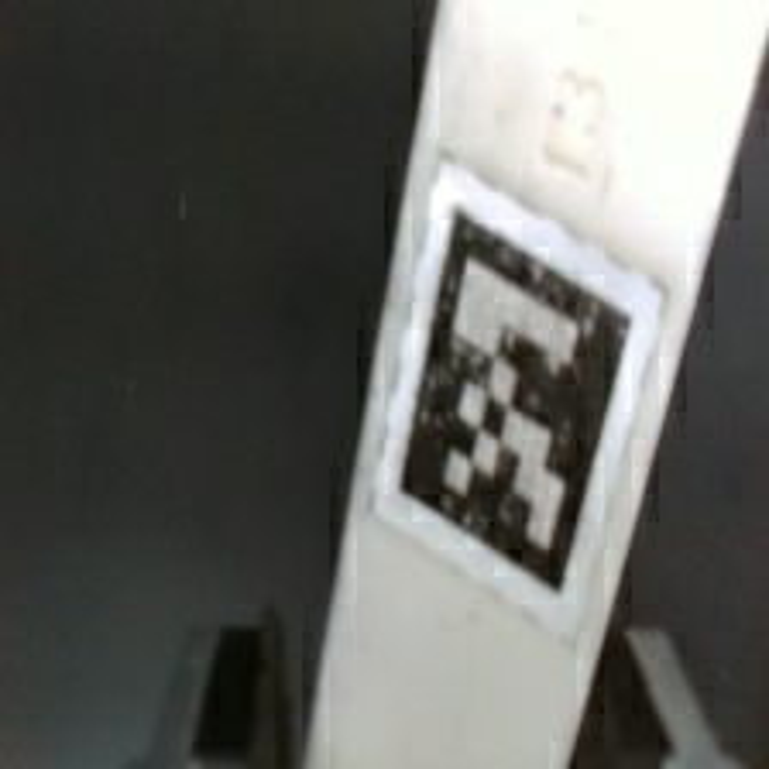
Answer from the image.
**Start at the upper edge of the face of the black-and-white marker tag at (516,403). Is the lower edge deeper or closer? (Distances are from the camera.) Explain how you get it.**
Normal (right, down, forward): [-0.14, 0.22, -0.96]
Result: Deeper.

